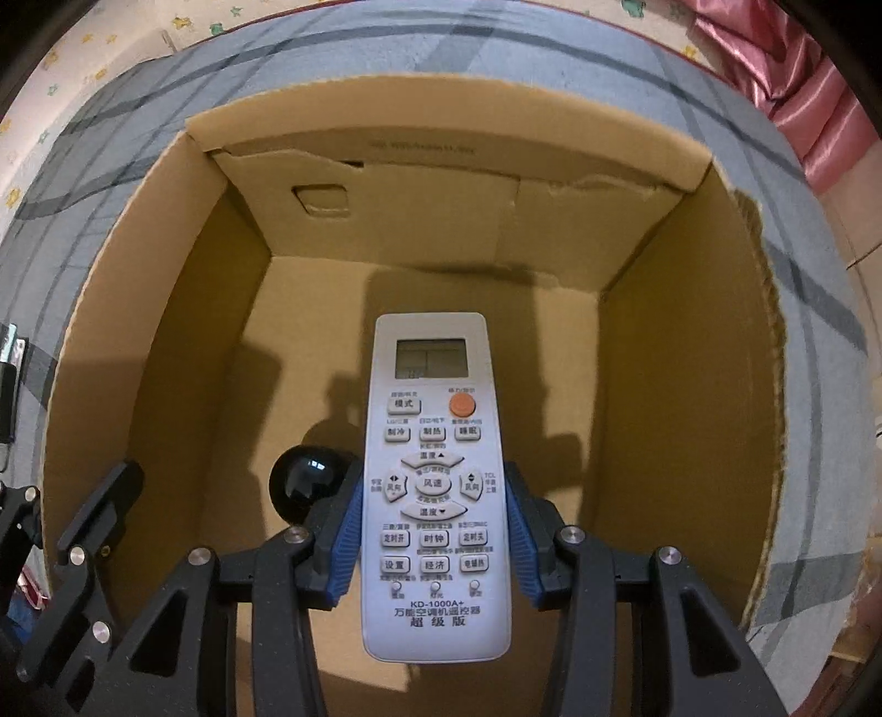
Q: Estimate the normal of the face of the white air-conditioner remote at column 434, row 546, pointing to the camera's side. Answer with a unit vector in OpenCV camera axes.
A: x=-0.04, y=-0.53, z=-0.85
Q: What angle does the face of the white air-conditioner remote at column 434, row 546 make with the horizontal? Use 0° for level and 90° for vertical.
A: 15°
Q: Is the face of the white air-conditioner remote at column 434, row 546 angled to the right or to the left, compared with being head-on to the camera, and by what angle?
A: 3° left
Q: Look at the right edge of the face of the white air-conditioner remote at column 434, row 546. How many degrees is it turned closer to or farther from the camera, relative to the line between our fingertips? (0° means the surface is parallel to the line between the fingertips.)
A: 3° closer
